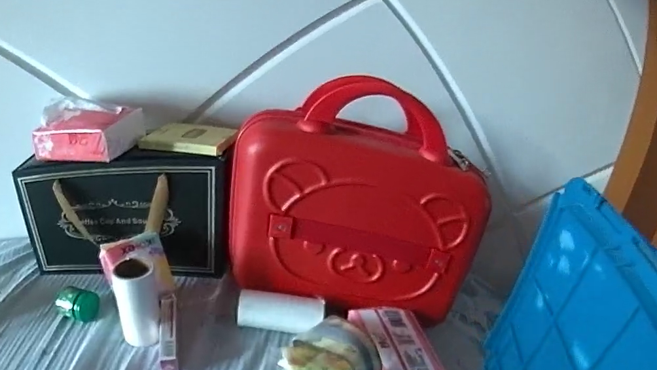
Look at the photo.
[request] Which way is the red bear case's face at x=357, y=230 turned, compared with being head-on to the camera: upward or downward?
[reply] down
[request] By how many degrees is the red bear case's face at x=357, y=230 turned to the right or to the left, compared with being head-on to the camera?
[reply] right by 5 degrees
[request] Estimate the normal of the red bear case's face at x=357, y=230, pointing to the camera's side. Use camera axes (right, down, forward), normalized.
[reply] x=0.04, y=0.30, z=-0.95
